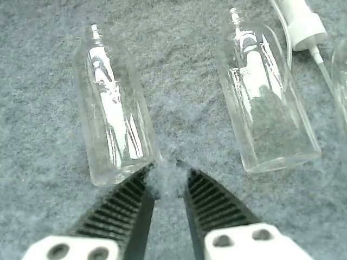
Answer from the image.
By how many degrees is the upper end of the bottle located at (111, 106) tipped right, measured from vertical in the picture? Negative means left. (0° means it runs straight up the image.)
-9
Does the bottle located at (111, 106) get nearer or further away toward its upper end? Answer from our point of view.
Further away
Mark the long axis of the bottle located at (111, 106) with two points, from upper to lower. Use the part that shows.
(98, 24) and (123, 182)
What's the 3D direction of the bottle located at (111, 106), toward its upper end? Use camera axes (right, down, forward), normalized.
x=-0.24, y=-0.88, z=0.42
